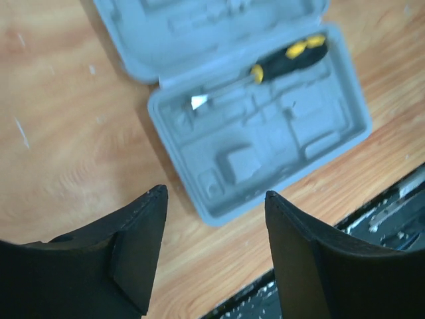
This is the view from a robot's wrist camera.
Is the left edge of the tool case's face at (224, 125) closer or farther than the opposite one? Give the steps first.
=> Normal (right, down, forward): x=0.27, y=0.03, z=-0.96
Result: closer
